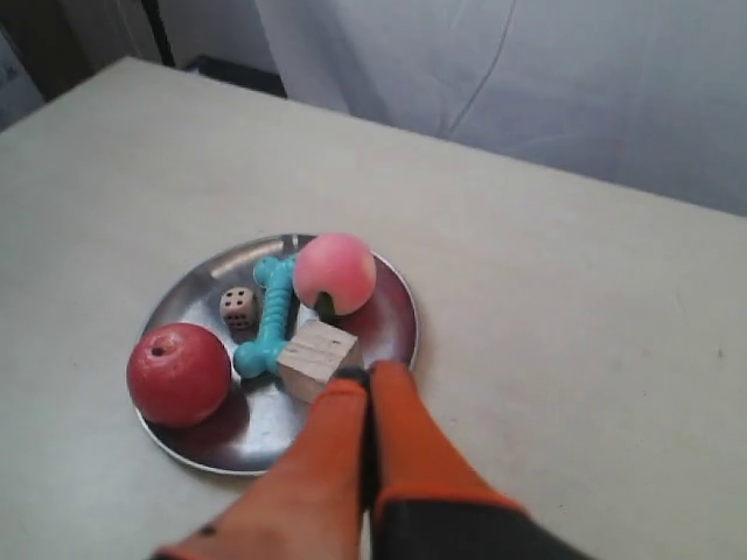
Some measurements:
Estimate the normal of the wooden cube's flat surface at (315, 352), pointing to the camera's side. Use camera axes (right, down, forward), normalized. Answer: x=-0.11, y=-0.71, z=-0.70
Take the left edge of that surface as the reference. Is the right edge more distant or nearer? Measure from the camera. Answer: Nearer
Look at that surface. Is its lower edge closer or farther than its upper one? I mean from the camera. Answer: Closer
